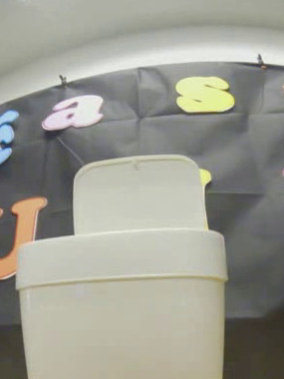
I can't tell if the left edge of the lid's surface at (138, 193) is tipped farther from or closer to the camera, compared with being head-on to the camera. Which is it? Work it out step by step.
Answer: Normal (right, down, forward): x=-0.15, y=-0.40, z=-0.91
Result: Farther from the camera.
